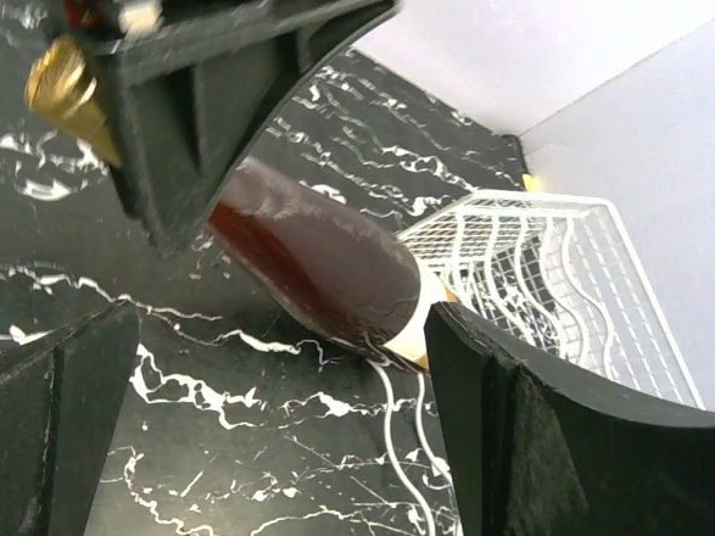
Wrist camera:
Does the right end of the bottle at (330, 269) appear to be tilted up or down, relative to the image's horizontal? down
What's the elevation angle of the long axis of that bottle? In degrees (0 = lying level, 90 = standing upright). 9°
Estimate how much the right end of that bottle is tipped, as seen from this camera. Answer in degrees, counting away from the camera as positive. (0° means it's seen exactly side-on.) 36
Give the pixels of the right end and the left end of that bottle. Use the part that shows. (440, 353) and (222, 186)
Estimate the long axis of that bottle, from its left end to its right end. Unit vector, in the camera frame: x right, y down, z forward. [0.63, 0.51, 0.59]
